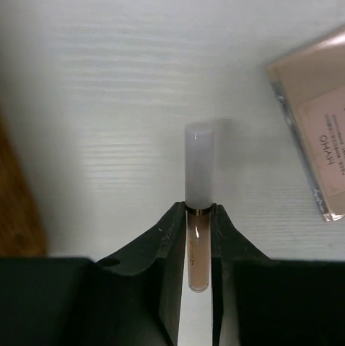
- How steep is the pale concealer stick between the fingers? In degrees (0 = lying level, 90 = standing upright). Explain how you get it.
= Ends: lower (198, 291); upper (201, 122)
Axis, upper to lower (right, down, forward): x=0.03, y=0.89, z=0.45
Up: x=-0.12, y=0.47, z=-0.87
Result: 1°.
